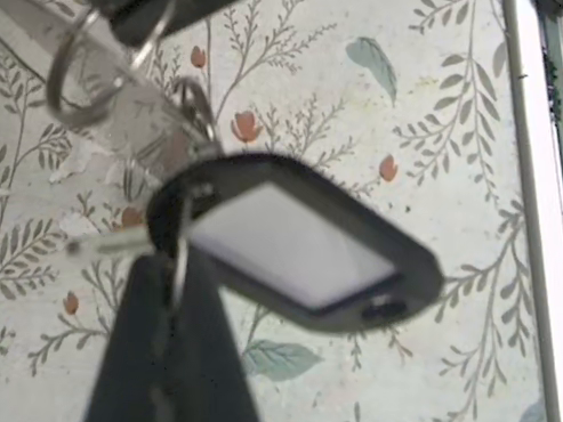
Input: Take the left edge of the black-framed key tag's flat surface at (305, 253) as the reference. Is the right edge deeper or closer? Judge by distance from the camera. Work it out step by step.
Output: Normal (right, down, forward): (0.14, 0.84, -0.53)
Result: Deeper
